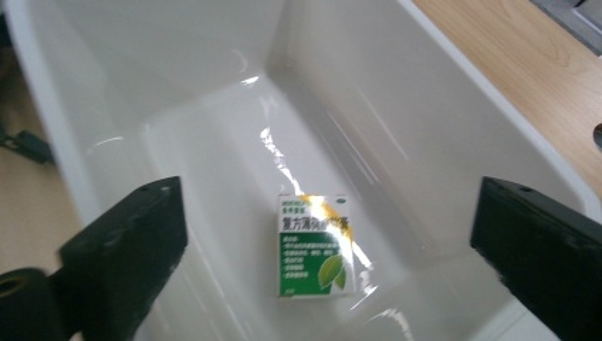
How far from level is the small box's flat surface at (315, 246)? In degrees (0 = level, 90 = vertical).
5 degrees.
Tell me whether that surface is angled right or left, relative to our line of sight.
Right.
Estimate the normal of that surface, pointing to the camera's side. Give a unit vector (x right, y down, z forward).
(0.12, -0.30, -0.95)
